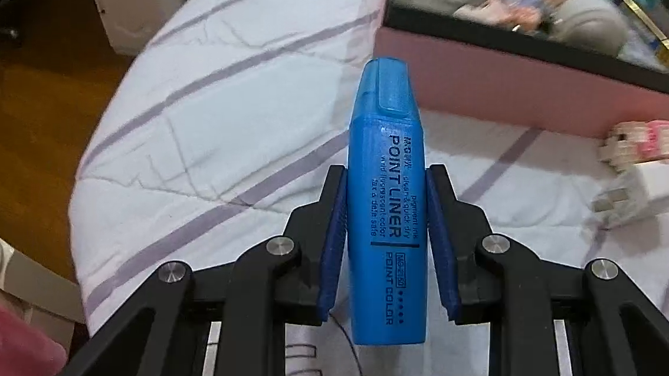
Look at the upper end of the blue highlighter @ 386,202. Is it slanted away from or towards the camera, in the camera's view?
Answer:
away from the camera
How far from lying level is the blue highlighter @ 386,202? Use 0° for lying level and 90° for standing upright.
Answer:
14°
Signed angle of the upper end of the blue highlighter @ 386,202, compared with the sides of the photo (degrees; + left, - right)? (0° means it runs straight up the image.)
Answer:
-1
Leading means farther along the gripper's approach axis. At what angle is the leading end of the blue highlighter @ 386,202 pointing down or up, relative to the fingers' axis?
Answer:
up by 44°
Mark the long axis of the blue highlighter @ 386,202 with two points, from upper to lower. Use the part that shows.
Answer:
387,58 and 383,345
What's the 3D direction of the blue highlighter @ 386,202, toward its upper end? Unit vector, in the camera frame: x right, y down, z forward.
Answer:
(0.07, -0.97, 0.24)
